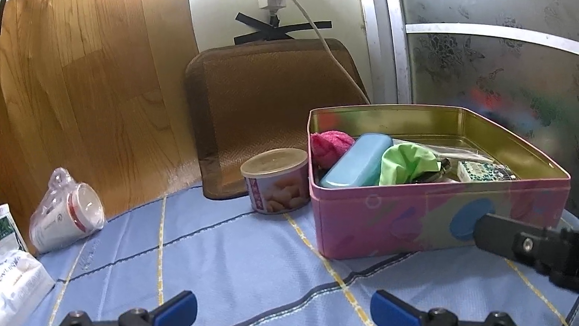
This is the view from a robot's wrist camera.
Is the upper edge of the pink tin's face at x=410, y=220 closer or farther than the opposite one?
closer

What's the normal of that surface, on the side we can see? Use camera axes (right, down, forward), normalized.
[-0.08, 0.37, -0.92]

